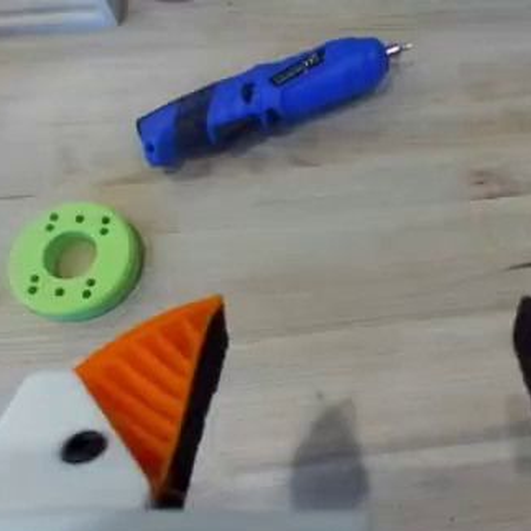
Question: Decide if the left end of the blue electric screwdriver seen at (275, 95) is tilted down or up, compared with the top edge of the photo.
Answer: Down

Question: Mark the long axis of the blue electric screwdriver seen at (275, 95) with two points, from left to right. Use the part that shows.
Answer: (140, 144) and (409, 46)

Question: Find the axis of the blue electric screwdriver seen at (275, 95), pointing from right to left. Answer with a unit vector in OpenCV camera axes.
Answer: x=-0.93, y=0.37, z=0.03

